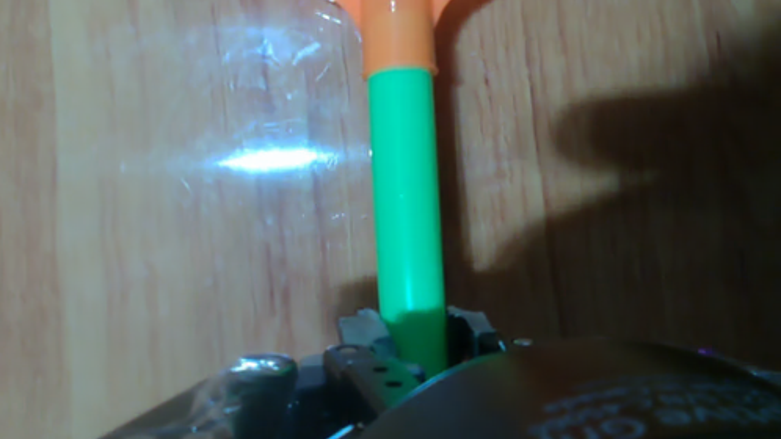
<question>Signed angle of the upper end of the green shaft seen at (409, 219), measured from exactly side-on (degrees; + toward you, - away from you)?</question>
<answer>-5</answer>
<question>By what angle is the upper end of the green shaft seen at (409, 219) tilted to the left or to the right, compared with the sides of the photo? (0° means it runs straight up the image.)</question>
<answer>left by 3°</answer>
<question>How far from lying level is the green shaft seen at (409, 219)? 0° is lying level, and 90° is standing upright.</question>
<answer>11°</answer>
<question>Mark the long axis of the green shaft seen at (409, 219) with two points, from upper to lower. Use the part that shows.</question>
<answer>(401, 68) and (418, 375)</answer>
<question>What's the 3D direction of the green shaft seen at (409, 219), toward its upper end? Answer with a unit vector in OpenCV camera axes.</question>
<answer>x=-0.05, y=-1.00, z=0.08</answer>
